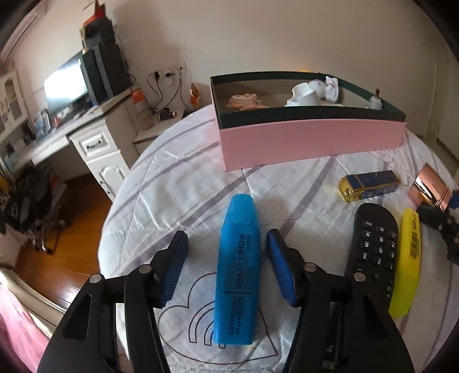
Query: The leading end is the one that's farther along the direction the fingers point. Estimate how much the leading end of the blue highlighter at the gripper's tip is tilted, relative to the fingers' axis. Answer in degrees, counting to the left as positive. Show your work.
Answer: Ends: upper (242, 194); lower (232, 344)
Axis, lower to upper (right, down, forward): [0.07, -0.78, 0.63]
Fingers: [-0.03, -0.25, 0.97]
Result: -6
